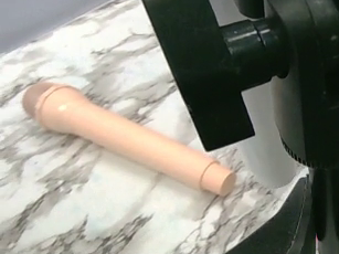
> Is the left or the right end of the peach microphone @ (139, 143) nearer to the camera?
the right end
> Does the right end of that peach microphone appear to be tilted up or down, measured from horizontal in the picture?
down
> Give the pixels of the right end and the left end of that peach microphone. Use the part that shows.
(233, 186) and (25, 91)
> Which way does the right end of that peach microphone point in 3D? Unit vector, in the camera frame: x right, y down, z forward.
[0.76, 0.36, -0.54]
